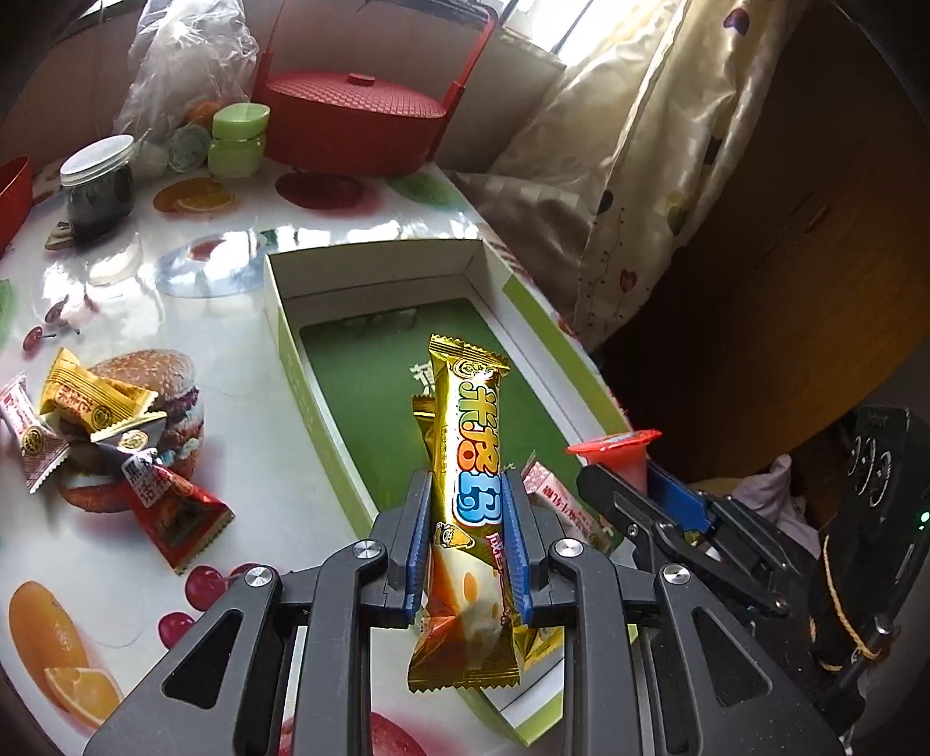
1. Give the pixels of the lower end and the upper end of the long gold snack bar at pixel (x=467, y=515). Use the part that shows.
(x=470, y=692) and (x=463, y=334)
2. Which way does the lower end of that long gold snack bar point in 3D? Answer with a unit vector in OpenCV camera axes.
(0.02, 0.78, -0.63)
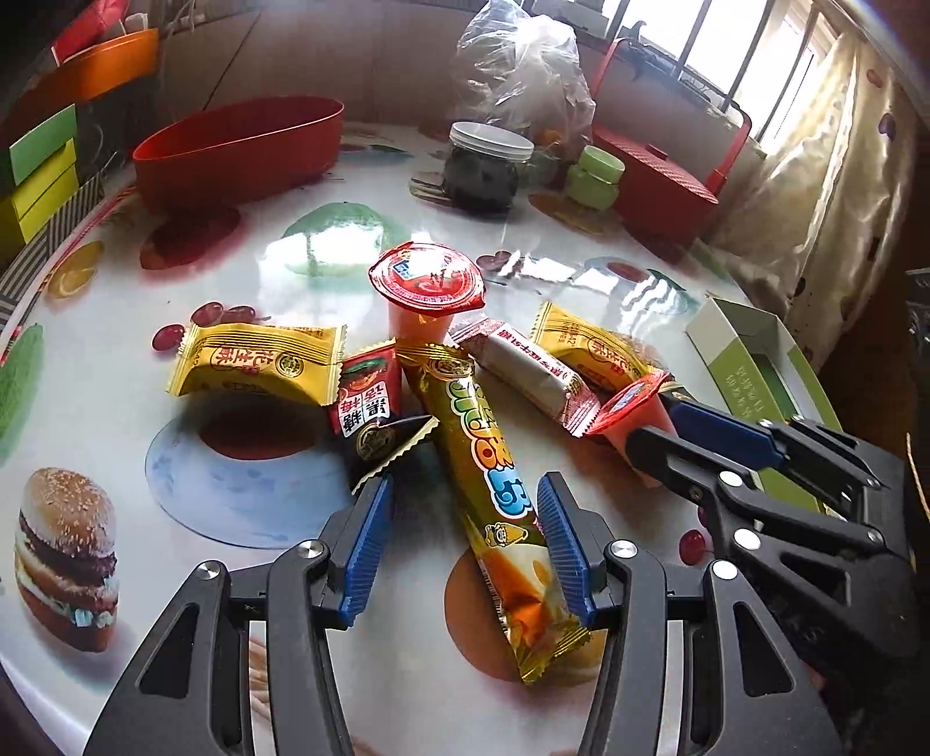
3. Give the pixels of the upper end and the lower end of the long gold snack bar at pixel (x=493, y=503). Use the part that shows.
(x=431, y=329) and (x=555, y=673)
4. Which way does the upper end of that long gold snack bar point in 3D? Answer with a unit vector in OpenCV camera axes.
(-0.31, -0.82, 0.49)
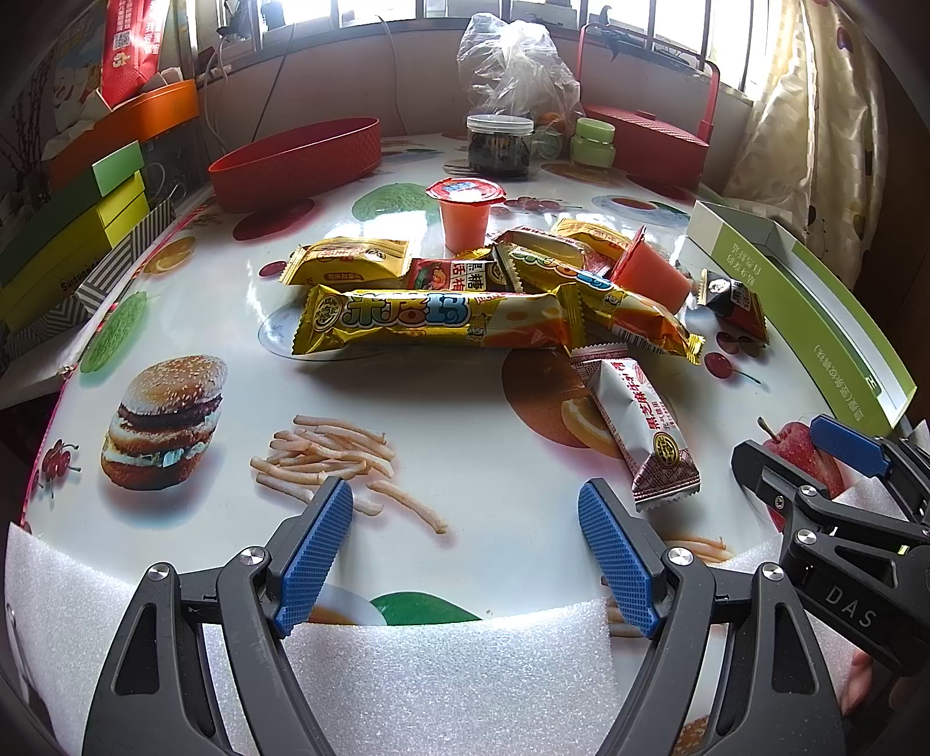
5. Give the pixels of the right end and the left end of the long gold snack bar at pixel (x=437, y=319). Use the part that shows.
(x=584, y=324) and (x=292, y=322)
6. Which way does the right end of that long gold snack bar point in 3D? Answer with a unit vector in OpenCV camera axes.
(1.00, 0.02, -0.01)
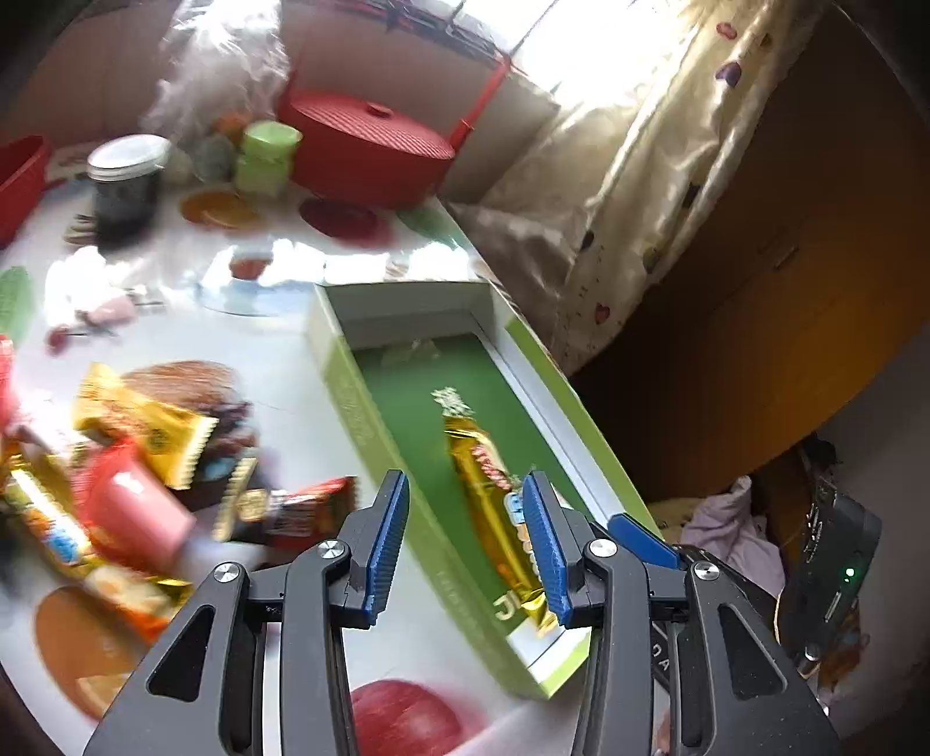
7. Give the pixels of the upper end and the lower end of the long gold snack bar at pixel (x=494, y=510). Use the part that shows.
(x=445, y=386) and (x=544, y=631)
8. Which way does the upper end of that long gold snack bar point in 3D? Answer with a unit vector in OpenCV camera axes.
(-0.36, -0.85, 0.38)
